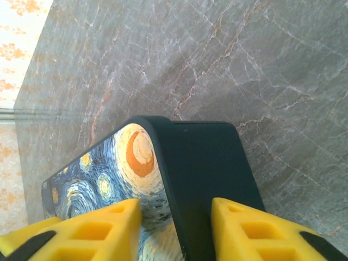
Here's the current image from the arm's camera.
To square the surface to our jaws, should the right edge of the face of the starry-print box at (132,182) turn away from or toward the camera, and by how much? turn it away from the camera by 43 deg
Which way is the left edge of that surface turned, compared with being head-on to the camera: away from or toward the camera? away from the camera
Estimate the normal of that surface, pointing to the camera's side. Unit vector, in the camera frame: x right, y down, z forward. (-0.69, 0.04, -0.72)
